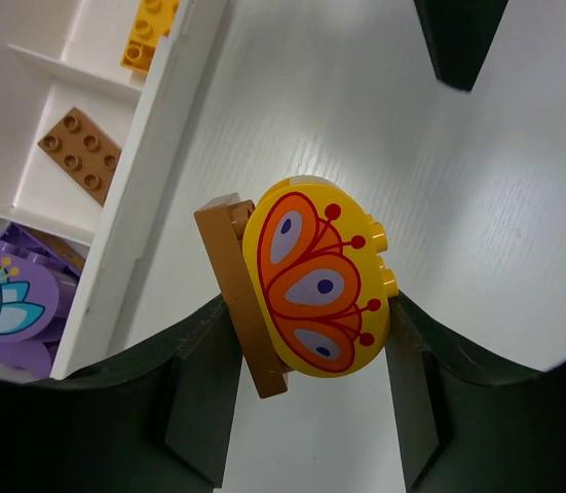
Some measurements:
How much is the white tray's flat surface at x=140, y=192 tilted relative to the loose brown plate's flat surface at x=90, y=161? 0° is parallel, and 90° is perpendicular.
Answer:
85°
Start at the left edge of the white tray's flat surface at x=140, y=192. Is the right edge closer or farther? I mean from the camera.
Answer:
Farther
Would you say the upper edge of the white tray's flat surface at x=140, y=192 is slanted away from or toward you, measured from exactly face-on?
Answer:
Toward me
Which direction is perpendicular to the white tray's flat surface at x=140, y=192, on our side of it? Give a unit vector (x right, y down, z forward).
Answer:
x=0.95, y=0.31, z=0.02
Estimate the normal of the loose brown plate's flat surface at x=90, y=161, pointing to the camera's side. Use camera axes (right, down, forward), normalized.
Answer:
x=-0.08, y=0.01, z=-1.00
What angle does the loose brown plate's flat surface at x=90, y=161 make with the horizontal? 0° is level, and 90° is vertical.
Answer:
0°
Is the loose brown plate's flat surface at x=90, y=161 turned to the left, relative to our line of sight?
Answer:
Yes
